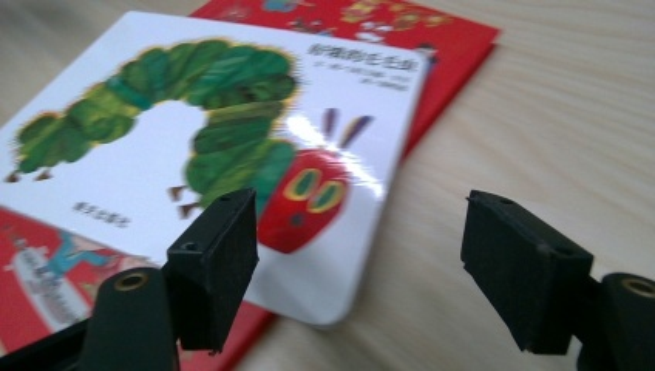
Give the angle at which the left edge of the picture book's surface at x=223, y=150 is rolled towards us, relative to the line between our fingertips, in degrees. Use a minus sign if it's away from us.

-6

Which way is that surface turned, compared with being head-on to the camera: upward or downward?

up

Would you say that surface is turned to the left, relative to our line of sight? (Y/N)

Y

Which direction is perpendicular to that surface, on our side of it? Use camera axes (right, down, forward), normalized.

[-0.10, -0.51, -0.86]

